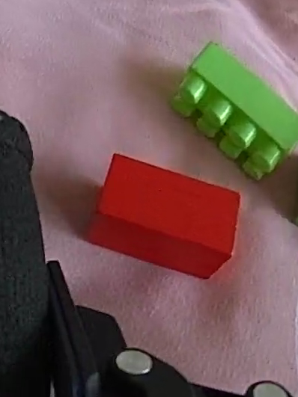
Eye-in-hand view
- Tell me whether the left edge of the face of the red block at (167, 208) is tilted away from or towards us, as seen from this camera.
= Towards us
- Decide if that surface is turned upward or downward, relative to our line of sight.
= Upward
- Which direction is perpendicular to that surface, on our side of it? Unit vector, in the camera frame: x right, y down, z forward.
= (0.23, -0.43, -0.87)
